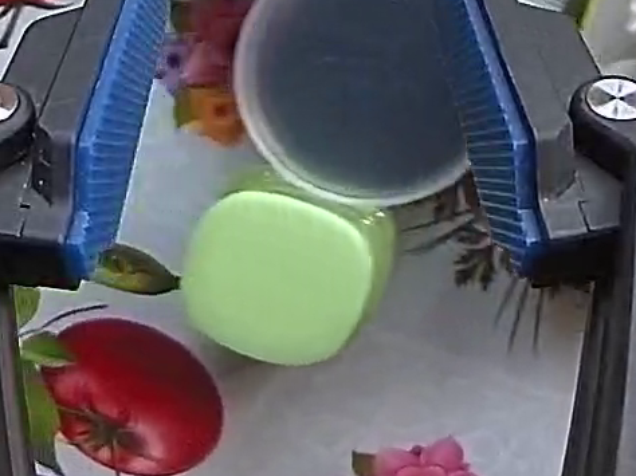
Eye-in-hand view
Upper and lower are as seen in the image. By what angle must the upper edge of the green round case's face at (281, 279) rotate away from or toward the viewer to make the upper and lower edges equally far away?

Turn it 15° away from the viewer.

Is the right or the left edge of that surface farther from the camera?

Left.

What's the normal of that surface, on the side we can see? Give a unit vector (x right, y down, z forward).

[-0.15, 0.20, -0.97]

